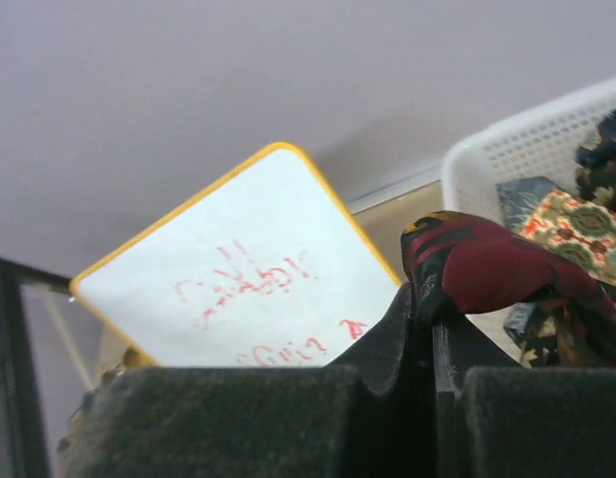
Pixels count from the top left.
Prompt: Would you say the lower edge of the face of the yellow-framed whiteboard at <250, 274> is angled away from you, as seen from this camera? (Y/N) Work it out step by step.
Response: Normal (right, down, forward): x=-0.28, y=0.48, z=-0.83
Result: Y

